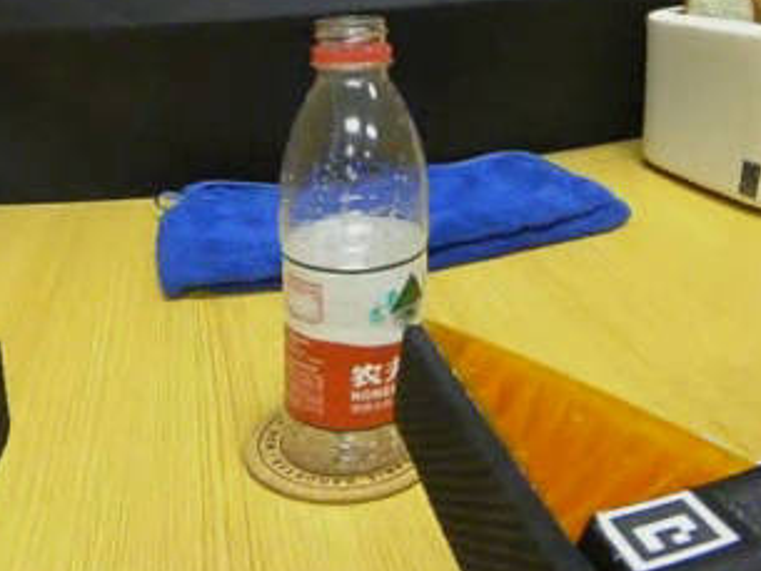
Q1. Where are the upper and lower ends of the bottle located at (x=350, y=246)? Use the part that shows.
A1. (x=360, y=16) and (x=328, y=475)

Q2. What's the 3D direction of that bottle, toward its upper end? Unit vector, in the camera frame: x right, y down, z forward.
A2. x=0.06, y=-0.94, z=-0.33

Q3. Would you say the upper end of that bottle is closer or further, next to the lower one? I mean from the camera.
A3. Closer

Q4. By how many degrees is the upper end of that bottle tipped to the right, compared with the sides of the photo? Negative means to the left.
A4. 4

